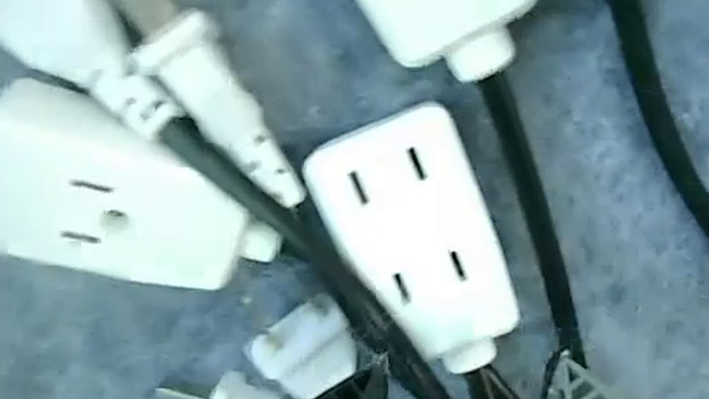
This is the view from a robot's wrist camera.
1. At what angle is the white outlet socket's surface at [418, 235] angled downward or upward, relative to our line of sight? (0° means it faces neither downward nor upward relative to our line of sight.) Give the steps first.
Normal (right, down, forward): (-0.07, 0.31, -0.95)
Result: down by 21 degrees
